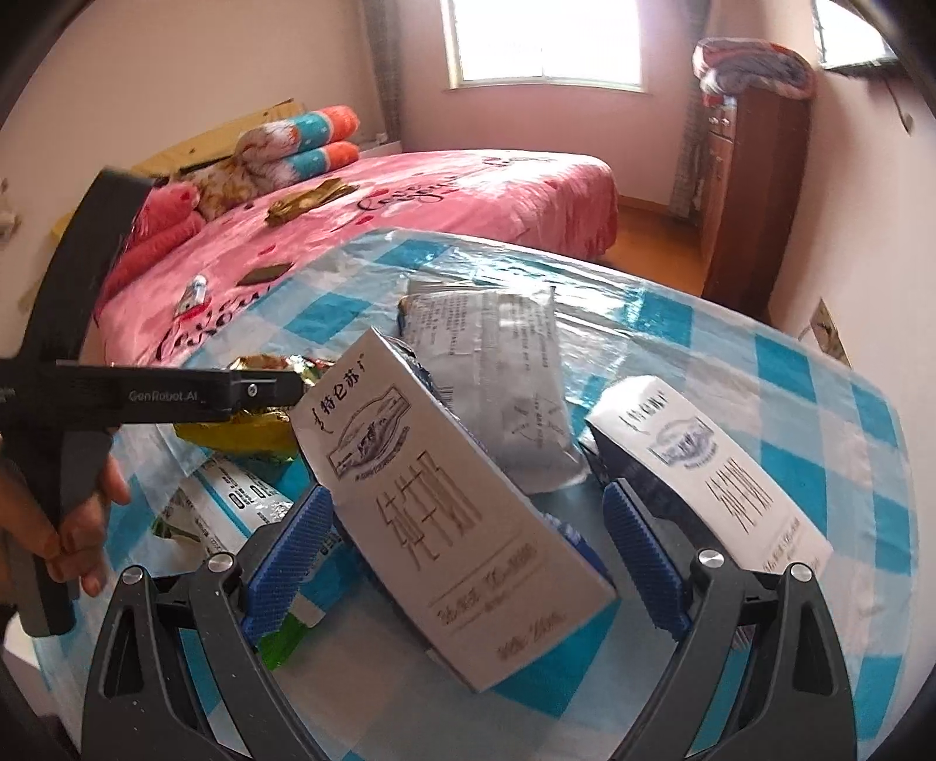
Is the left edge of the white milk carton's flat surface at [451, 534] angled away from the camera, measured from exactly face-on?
Yes

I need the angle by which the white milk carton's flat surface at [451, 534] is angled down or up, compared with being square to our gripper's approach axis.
Up by 37 deg

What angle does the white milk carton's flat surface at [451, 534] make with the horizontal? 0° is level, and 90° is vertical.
23 deg

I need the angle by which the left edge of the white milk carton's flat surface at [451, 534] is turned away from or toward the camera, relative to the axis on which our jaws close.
Away from the camera by 13 deg

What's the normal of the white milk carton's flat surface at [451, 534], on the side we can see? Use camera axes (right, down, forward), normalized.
(-0.23, -0.38, -0.90)

